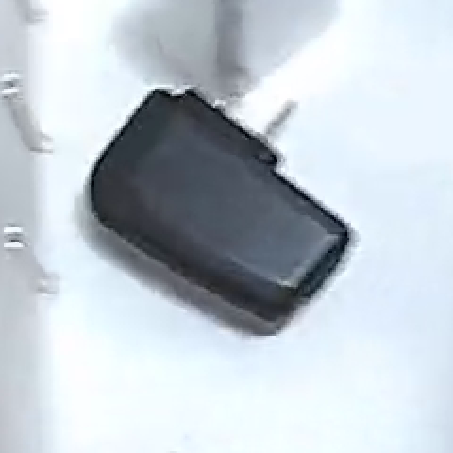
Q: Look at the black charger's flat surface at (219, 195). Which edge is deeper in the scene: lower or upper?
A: upper
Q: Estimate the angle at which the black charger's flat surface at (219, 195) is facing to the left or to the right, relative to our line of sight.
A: 0 degrees
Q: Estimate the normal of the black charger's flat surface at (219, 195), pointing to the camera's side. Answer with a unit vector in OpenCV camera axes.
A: [0.00, -0.31, -0.95]
